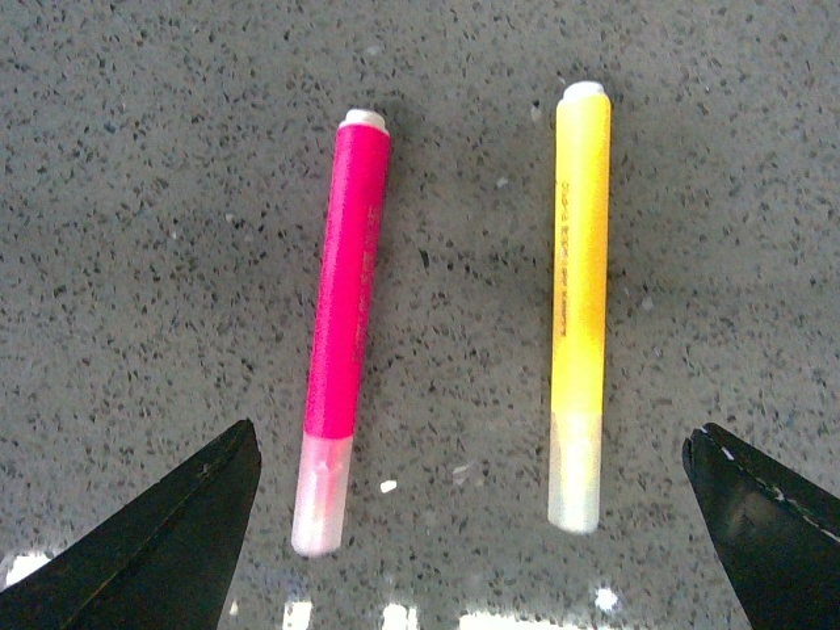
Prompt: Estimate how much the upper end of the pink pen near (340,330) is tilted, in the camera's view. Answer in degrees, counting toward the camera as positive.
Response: 4

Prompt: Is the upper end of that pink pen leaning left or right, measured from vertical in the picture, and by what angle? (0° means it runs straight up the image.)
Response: right by 7 degrees

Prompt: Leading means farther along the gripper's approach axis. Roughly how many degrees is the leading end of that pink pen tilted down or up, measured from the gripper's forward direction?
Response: up by 61 degrees

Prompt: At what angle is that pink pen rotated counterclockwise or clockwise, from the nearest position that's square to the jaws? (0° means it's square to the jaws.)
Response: clockwise by 7 degrees

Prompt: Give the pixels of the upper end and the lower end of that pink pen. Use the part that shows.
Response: (366,110) and (314,556)

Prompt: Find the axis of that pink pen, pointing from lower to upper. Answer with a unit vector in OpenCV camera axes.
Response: x=0.12, y=-0.99, z=-0.01

